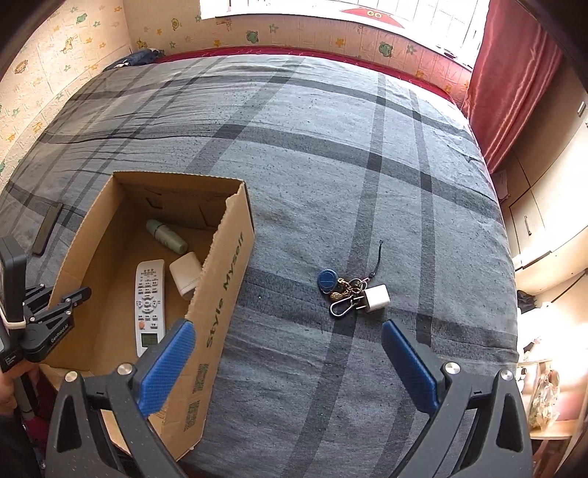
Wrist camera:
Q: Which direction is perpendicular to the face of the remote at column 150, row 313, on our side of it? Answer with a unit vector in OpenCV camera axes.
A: (0.04, -0.40, -0.91)
